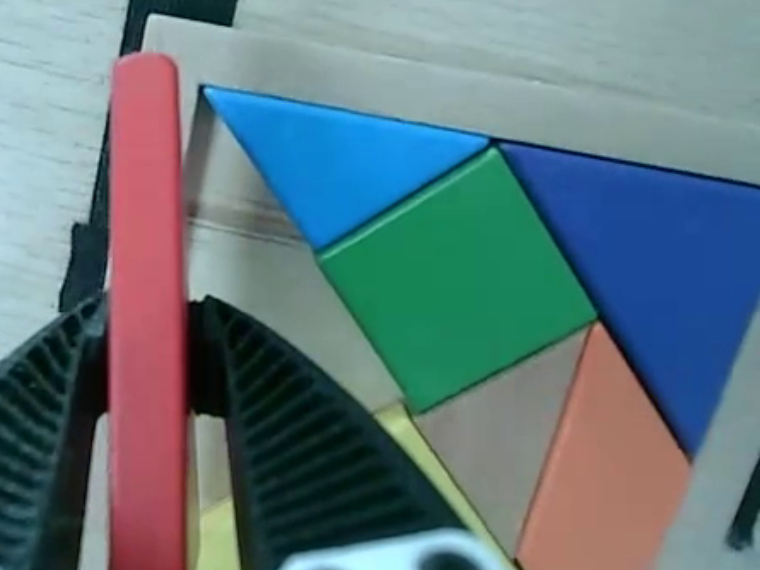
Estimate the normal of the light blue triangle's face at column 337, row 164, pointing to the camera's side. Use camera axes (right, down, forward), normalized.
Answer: [0.09, 0.26, -0.96]
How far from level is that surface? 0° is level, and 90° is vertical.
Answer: 2°
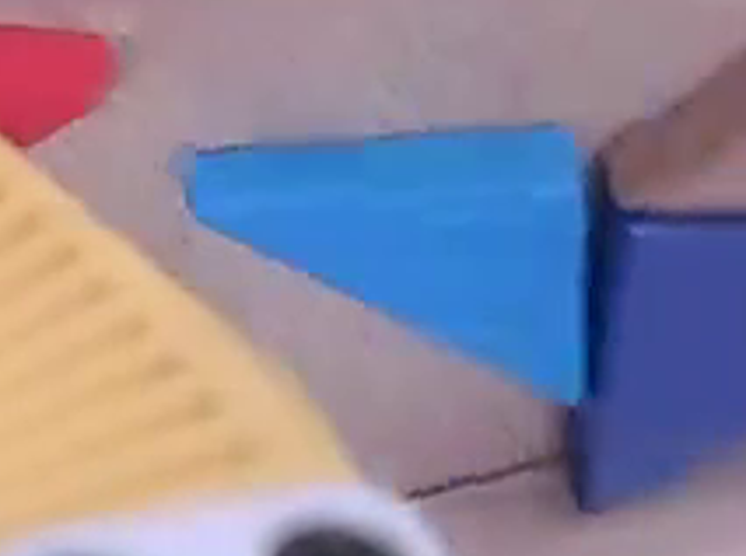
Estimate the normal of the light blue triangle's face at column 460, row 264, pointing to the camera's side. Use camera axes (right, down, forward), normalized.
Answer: [0.04, 0.82, -0.58]
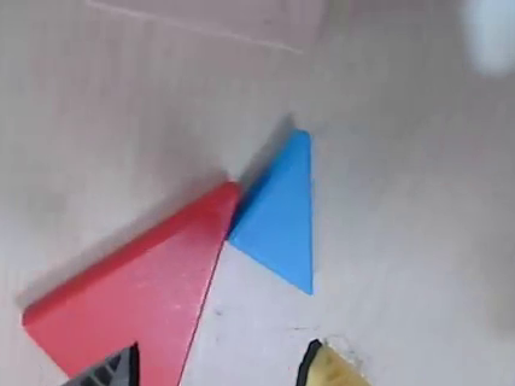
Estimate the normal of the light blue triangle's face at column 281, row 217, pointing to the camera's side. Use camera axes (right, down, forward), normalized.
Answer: [0.31, 0.31, -0.90]
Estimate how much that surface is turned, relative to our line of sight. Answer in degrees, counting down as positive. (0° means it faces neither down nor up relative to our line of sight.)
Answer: 22
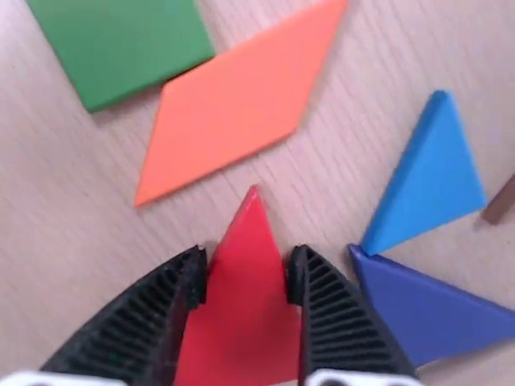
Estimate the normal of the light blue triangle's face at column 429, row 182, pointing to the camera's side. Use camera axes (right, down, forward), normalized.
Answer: [0.09, 0.35, -0.93]
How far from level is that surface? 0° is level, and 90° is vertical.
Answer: 3°
